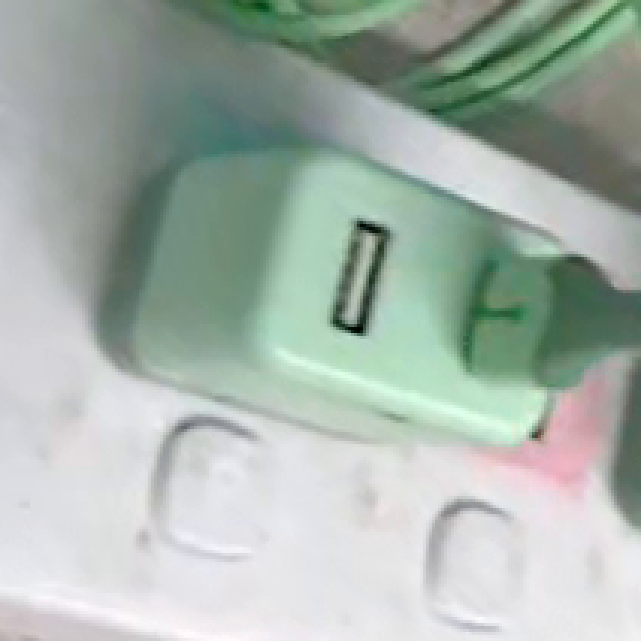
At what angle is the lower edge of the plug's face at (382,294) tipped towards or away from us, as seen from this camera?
2 degrees towards

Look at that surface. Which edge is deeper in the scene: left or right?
right

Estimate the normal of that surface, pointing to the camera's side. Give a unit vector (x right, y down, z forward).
x=0.43, y=-0.02, z=-0.90

